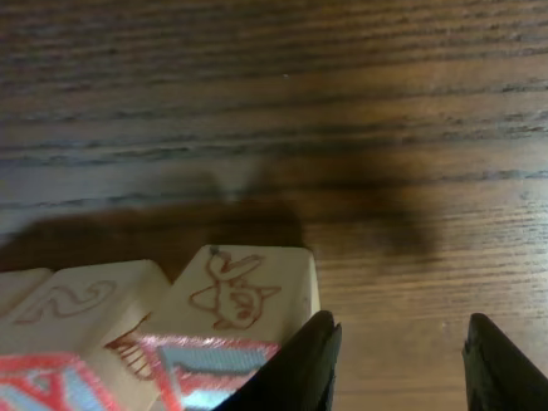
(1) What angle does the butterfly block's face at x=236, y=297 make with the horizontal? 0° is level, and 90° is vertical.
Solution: 84°
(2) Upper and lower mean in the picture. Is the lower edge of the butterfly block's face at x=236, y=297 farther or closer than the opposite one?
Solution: closer
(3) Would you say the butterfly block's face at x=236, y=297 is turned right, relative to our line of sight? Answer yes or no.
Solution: no
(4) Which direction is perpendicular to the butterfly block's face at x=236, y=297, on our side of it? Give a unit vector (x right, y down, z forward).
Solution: [-0.19, -0.81, -0.55]
